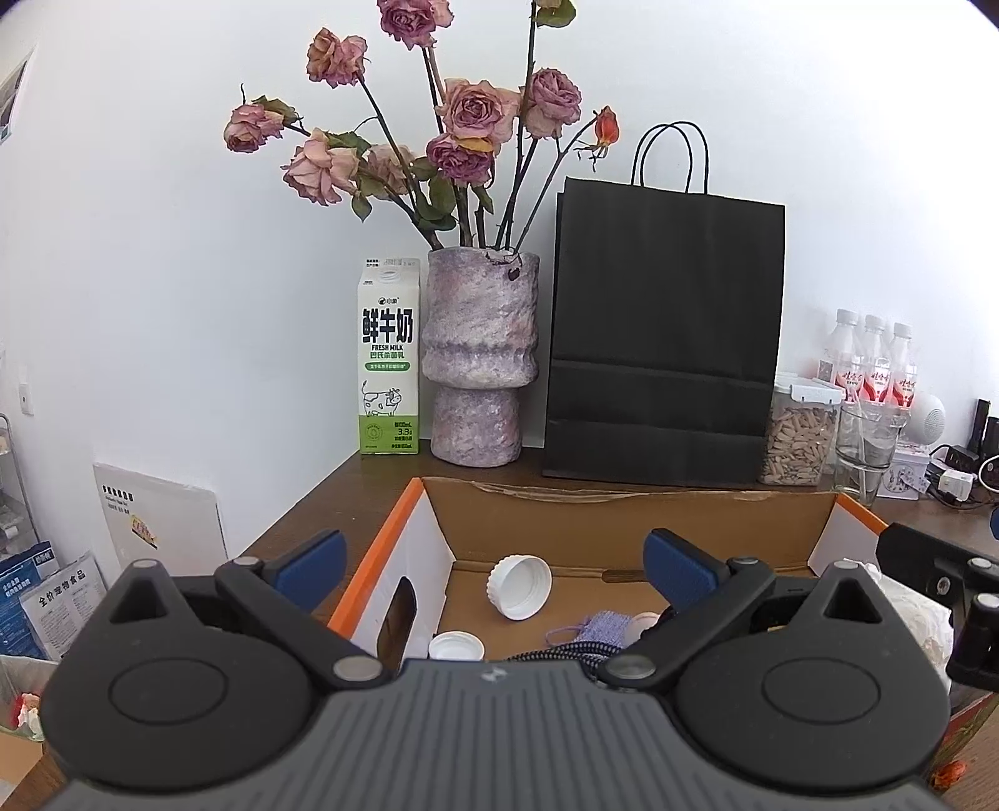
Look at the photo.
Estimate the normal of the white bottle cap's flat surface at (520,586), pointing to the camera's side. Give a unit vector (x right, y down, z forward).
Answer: [0.44, -0.03, -0.90]
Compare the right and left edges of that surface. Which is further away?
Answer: Right.
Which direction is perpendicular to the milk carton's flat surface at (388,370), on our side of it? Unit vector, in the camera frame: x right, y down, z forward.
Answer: [0.13, 0.22, -0.97]
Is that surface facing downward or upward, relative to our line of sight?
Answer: Down.
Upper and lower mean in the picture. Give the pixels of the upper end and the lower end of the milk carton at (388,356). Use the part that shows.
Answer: (389,258) and (390,453)
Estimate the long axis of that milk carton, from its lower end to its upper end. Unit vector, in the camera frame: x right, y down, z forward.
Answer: [0.03, -0.98, -0.22]
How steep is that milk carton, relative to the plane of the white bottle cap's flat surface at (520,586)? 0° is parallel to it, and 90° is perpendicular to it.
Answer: 14 deg.
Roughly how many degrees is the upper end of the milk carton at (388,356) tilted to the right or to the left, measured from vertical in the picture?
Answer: 0 deg.
